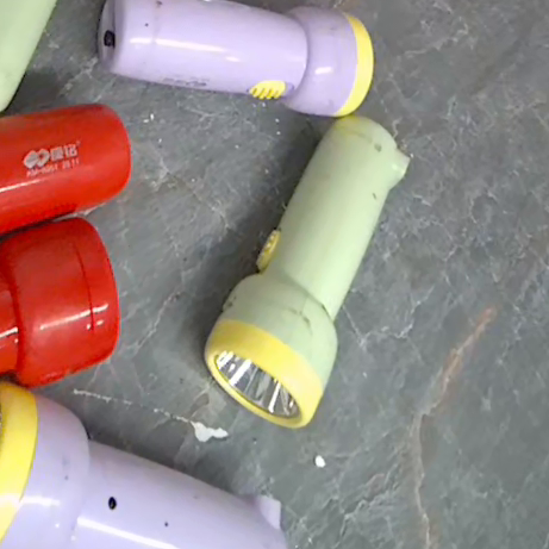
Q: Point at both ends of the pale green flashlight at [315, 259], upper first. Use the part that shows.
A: [374, 123] and [249, 409]
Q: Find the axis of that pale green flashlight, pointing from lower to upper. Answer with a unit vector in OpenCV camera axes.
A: (0.42, -0.76, 0.49)
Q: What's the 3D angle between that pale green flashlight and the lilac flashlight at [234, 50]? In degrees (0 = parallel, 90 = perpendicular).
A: 53 deg
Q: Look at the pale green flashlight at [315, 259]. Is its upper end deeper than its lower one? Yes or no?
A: yes
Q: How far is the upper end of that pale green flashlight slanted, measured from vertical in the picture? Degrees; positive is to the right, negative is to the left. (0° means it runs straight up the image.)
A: 24
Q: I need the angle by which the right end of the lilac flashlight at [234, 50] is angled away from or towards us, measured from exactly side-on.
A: away by 29 deg
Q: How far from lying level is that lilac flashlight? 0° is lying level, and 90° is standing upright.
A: 4 deg
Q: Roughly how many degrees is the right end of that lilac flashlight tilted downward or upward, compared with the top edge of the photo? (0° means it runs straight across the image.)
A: down by 10 deg
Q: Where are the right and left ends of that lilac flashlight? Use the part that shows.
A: [371, 75] and [99, 25]
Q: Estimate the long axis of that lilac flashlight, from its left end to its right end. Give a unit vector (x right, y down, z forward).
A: (0.85, 0.03, 0.53)
